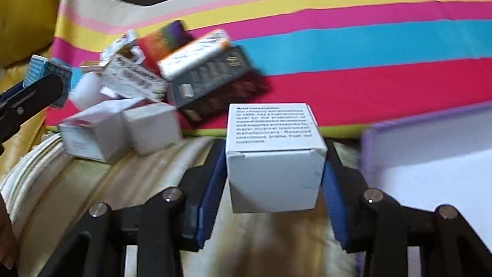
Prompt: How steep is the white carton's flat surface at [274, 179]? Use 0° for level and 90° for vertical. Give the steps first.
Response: Normal (right, down, forward): (0.08, 0.57, -0.82)
Up: (-0.34, -0.46, -0.82)
Result: 67°

